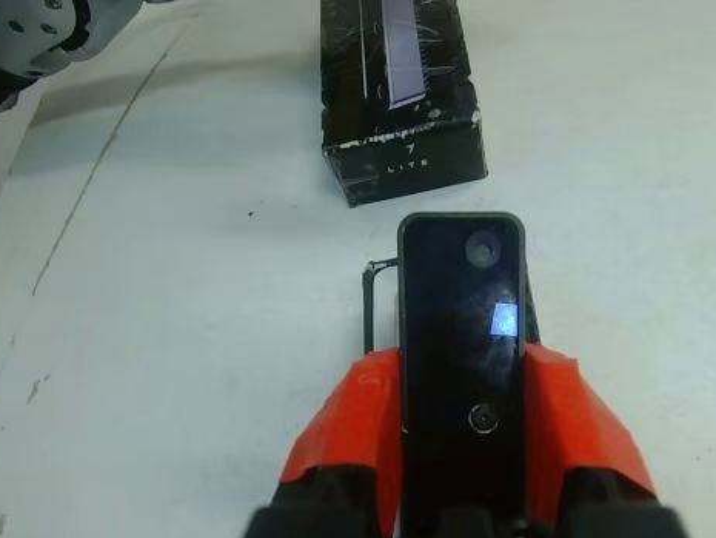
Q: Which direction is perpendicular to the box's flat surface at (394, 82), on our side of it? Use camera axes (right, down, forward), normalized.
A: [-0.32, -0.58, -0.75]
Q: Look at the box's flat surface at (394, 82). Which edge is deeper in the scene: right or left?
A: Left
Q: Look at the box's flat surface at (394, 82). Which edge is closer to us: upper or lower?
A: Lower
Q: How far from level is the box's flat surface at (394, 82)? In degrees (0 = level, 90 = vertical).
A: 1°
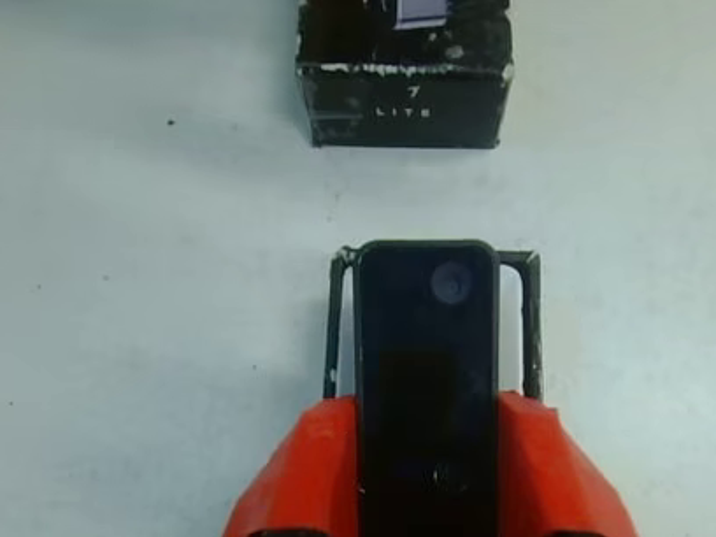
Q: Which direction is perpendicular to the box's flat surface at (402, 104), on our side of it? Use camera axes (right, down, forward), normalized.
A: [-0.03, 0.84, -0.54]
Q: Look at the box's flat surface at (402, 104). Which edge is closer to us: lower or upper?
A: Upper
